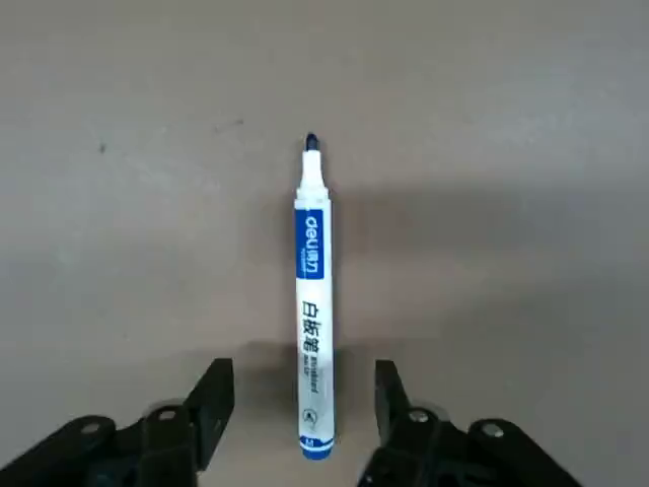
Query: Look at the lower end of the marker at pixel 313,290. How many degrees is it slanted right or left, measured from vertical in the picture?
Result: Right by 1 degree
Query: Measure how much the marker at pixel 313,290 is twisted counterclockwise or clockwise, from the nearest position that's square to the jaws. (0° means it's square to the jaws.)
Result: 0 degrees
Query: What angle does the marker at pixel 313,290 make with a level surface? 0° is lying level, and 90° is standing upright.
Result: 0 degrees
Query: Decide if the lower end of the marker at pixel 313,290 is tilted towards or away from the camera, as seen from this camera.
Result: Away from the camera
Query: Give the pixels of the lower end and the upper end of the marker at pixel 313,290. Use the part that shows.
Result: 316,459 and 311,133
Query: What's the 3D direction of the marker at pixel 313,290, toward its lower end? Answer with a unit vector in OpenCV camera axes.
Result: (0.01, 1.00, 0.09)
